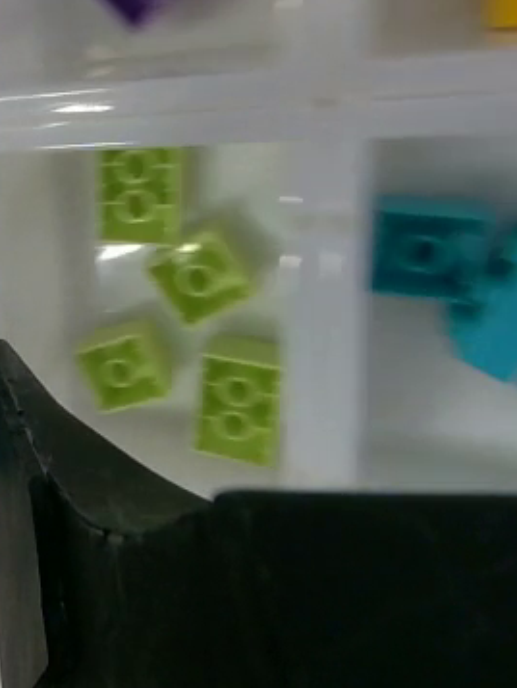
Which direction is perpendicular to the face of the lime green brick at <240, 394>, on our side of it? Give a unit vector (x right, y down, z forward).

(-0.25, 0.34, -0.91)

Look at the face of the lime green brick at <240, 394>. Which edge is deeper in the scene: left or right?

Left.

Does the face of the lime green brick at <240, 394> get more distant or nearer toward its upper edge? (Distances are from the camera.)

Nearer.

